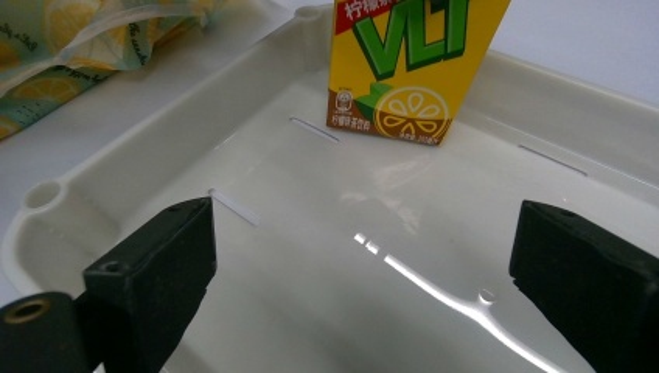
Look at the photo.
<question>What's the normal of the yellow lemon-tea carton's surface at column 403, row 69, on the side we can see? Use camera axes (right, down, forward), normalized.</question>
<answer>x=-0.22, y=0.75, z=-0.62</answer>
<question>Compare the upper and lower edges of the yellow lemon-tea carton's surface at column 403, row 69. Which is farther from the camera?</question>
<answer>Lower.</answer>
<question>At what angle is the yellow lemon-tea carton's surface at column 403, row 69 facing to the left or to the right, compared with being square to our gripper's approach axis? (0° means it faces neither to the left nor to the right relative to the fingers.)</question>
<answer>Left by 15 deg.</answer>
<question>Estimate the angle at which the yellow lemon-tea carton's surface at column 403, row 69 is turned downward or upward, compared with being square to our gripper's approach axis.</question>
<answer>Down by 33 deg.</answer>
